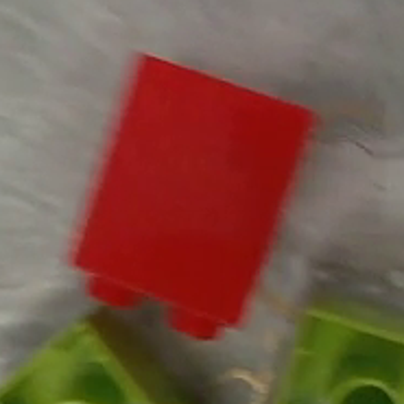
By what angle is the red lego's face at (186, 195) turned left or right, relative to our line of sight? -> 8 degrees left
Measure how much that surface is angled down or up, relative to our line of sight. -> 4 degrees down
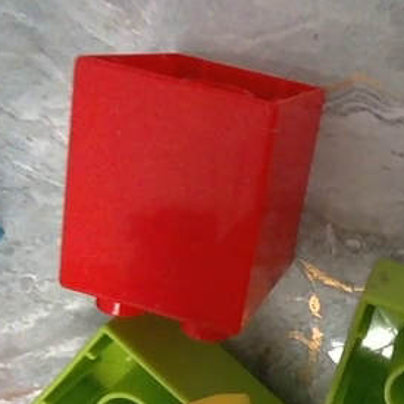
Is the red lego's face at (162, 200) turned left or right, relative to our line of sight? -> Left
